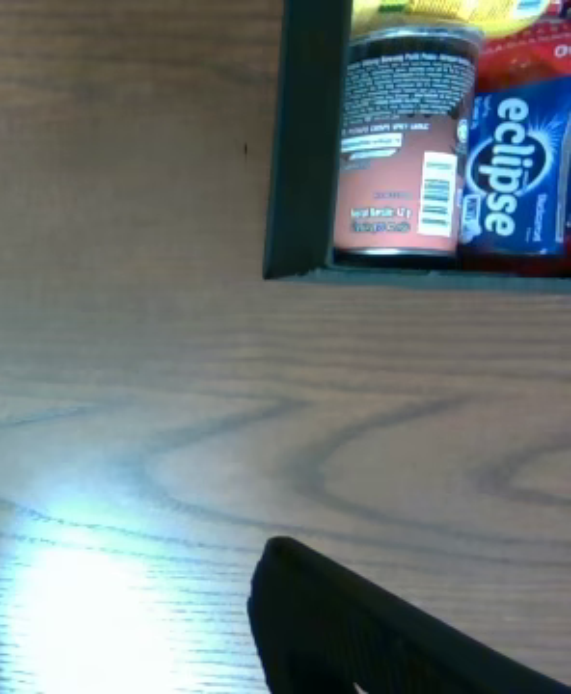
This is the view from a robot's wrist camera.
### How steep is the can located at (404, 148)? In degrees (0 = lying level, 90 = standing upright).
1 deg

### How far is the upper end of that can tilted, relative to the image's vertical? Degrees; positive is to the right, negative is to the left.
5

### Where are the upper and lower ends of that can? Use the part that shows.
(416, 23) and (394, 263)

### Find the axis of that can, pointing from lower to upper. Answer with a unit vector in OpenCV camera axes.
(0.08, -1.00, -0.01)

